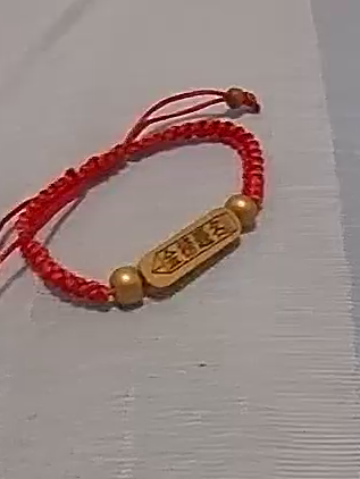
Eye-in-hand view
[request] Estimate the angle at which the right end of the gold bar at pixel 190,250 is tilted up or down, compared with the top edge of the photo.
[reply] Up by 33°
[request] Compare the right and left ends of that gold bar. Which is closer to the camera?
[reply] Left
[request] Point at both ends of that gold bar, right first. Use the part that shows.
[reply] 237,219 and 143,281
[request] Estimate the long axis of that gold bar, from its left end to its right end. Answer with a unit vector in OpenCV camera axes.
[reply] (0.72, -0.47, 0.51)
